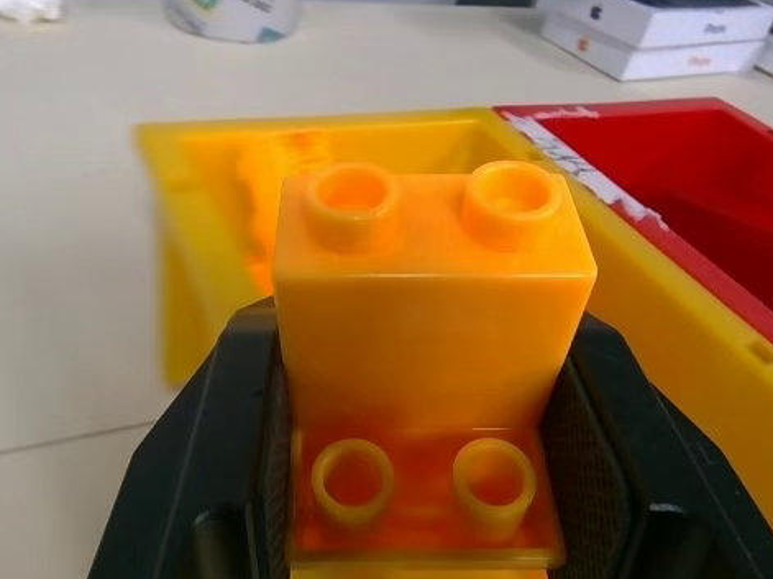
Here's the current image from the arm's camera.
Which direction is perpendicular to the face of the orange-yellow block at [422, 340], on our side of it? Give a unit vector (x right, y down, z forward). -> [0.03, 0.60, -0.80]
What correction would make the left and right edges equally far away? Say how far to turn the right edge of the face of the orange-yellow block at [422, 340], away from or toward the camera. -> turn it 5° toward the camera
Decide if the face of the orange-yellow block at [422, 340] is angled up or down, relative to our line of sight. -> down
